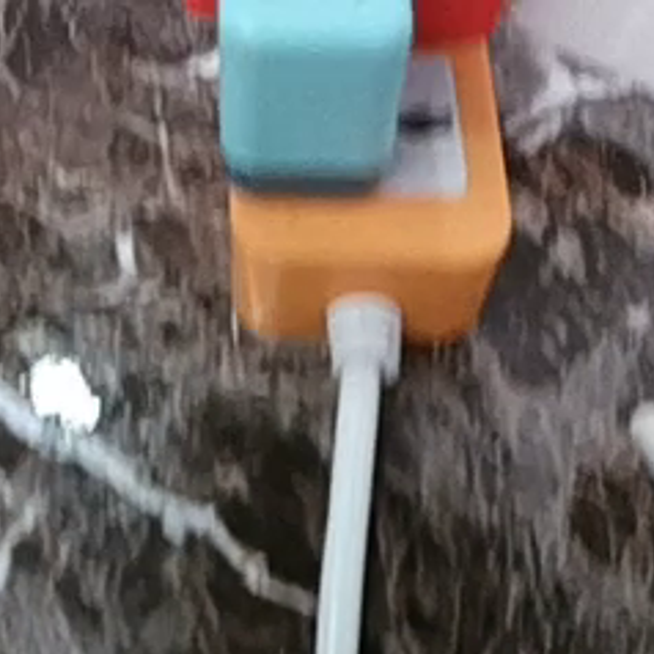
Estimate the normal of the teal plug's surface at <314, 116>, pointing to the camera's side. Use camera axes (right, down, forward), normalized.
x=0.07, y=0.91, z=-0.41
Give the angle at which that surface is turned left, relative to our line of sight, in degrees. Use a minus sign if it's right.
-7
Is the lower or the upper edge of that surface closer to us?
the upper edge
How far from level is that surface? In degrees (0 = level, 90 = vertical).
88 deg
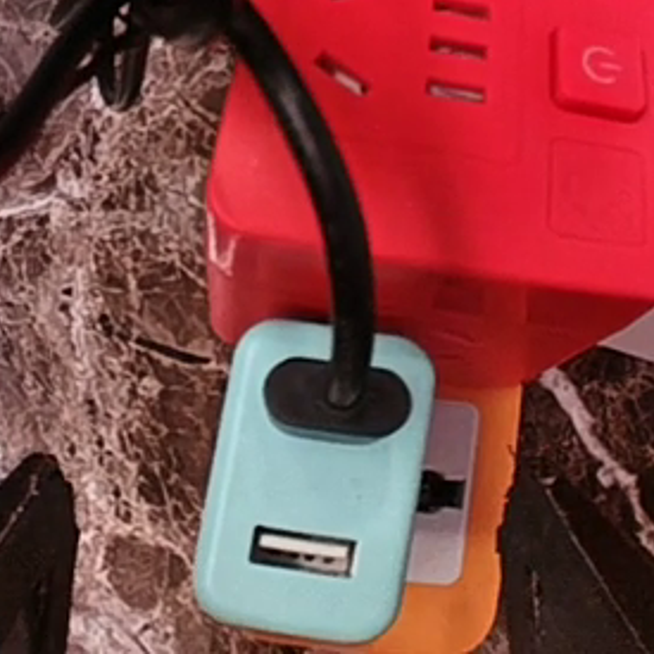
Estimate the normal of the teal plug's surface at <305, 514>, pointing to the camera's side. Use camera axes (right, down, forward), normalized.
x=0.04, y=-0.18, z=-0.98
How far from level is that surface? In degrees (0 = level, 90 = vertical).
2 deg
